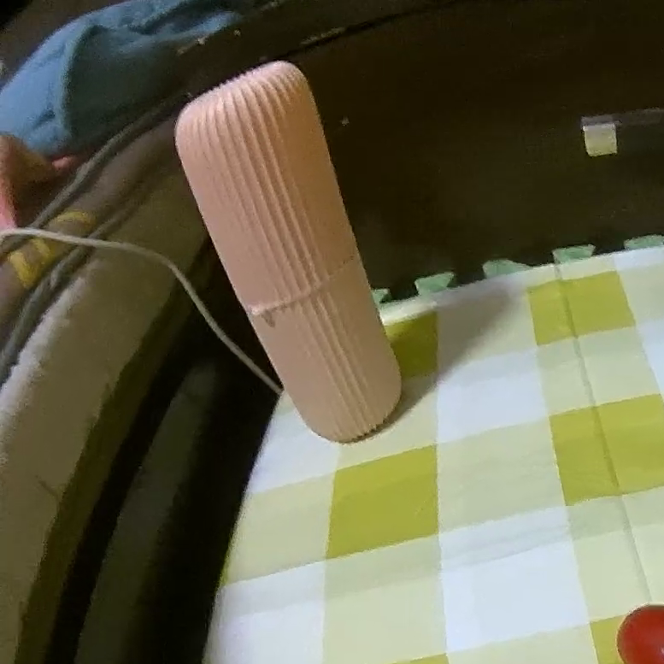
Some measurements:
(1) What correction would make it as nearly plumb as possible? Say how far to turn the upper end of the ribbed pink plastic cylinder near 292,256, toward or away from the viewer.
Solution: turn it 1 degree away from the viewer
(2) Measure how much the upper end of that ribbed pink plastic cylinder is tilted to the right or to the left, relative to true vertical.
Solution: 4 degrees to the right
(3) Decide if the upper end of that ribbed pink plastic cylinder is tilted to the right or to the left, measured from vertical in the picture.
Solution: to the left
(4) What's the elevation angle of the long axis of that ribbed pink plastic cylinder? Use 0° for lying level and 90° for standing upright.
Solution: 86 degrees
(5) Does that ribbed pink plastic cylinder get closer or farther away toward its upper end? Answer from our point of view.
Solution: closer
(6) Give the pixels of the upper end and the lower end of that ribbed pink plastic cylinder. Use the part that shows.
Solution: 243,74 and 360,436
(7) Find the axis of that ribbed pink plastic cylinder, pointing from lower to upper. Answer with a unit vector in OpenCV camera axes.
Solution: [-0.33, -0.81, -0.49]
